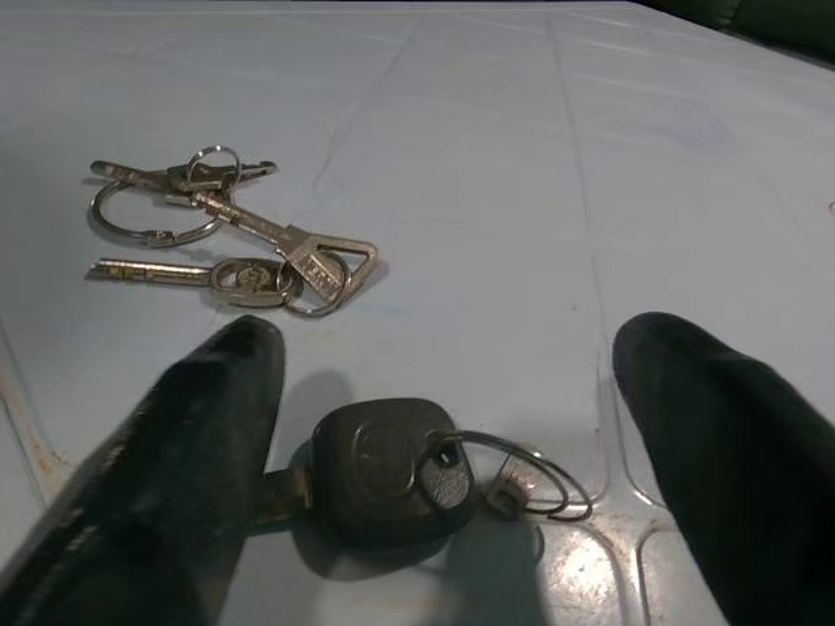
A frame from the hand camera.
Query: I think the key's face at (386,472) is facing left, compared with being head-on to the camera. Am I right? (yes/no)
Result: no
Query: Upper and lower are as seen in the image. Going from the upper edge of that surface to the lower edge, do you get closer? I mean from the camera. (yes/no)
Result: yes
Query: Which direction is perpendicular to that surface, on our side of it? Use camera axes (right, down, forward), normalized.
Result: [0.20, -0.70, -0.69]
